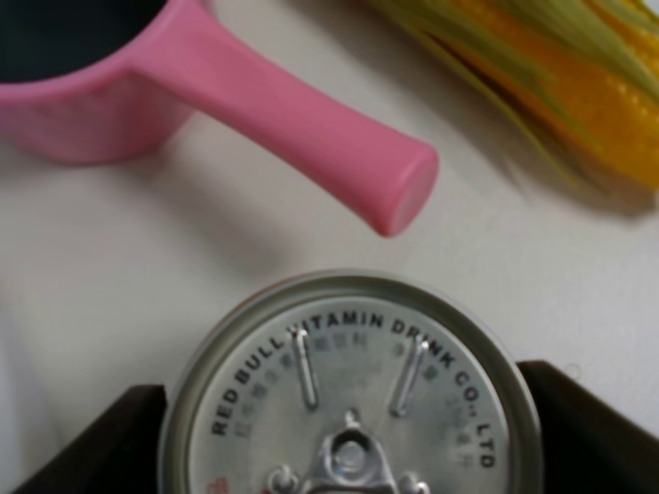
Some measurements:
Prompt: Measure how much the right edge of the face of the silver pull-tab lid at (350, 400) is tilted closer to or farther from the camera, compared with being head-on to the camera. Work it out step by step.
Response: Normal (right, down, forward): (0.03, -0.20, -0.98)
Result: Farther from the camera by 4 degrees.

